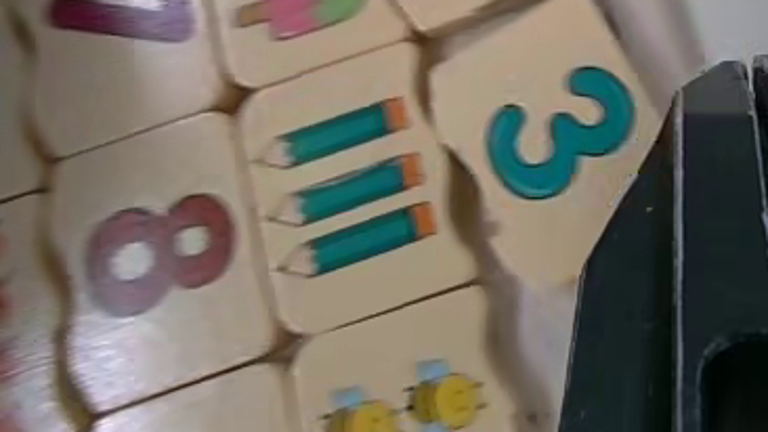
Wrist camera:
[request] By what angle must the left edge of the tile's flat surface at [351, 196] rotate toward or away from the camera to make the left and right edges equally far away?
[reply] Turn it toward the camera by 22°.
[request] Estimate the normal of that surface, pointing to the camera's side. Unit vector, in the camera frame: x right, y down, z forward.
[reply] [-0.34, -0.05, -0.94]
